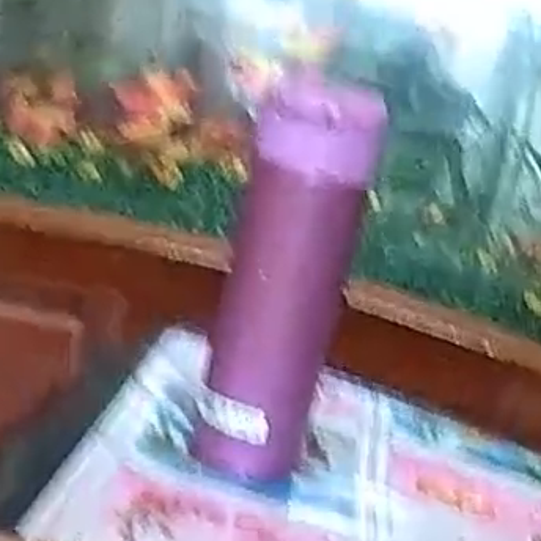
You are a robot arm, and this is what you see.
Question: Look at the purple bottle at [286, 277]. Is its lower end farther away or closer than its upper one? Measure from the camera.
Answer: farther away

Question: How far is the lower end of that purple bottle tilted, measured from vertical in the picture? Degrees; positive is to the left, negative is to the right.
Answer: 15

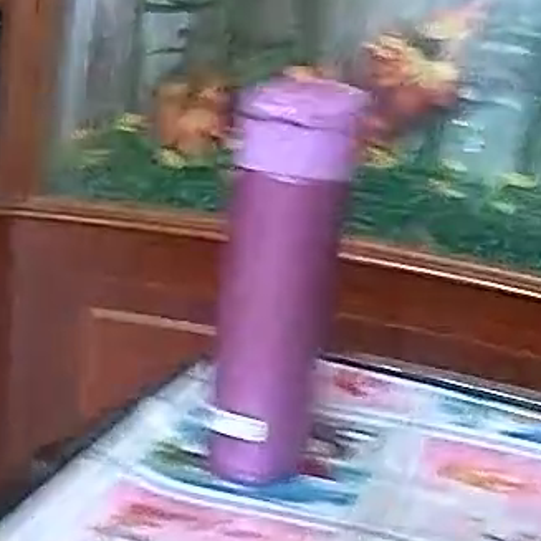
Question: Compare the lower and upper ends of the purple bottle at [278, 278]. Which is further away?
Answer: lower

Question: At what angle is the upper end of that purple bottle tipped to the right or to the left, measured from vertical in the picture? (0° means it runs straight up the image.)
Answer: right by 7°

